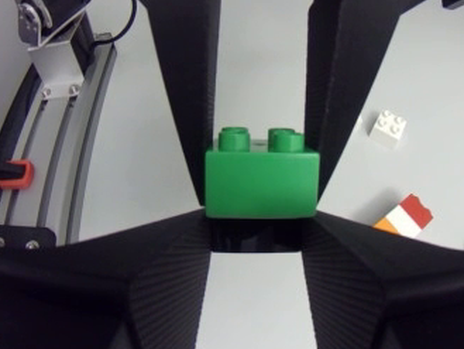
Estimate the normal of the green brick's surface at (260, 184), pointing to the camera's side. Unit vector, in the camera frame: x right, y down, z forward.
[-0.06, 0.23, -0.97]

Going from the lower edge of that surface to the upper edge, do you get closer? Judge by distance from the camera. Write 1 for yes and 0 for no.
1

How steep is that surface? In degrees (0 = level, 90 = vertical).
44 deg

